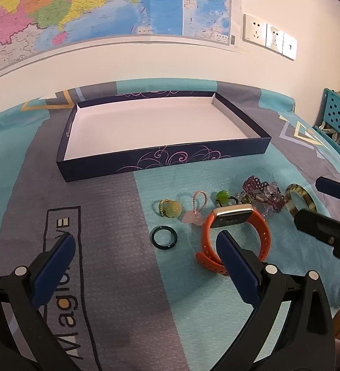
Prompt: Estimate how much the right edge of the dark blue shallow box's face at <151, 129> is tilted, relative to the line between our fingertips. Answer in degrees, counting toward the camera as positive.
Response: 2

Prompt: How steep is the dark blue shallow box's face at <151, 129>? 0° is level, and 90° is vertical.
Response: 1°

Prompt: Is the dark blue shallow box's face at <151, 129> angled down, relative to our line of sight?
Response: no

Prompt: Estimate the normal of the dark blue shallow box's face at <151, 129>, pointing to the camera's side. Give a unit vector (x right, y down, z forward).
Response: x=0.10, y=-0.65, z=-0.76

